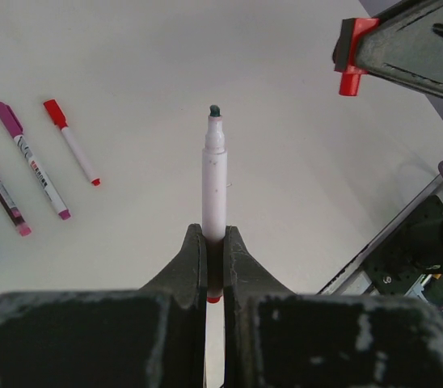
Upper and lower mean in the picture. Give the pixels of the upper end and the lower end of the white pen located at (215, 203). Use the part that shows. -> (214, 105) and (215, 302)
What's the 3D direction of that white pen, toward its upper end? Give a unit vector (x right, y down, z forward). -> (0.00, -0.93, -0.36)
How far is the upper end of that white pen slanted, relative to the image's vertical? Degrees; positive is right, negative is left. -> 0
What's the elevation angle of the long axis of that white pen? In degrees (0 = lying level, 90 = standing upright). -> 35°
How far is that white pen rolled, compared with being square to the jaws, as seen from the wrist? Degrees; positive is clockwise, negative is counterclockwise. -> 1
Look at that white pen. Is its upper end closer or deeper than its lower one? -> closer
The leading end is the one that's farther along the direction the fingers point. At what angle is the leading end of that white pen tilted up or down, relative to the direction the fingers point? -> up by 61°
